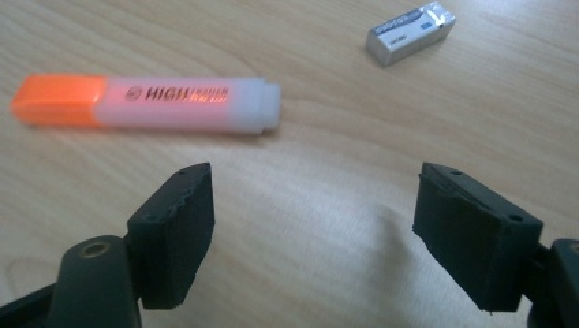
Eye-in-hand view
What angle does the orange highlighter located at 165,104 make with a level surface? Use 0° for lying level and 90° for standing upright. 0°.
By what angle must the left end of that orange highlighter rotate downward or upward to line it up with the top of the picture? Turn it down by 2°.
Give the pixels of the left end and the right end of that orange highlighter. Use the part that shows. 10,99 and 279,108
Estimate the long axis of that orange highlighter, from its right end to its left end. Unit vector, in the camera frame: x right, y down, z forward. [-1.00, -0.05, 0.06]
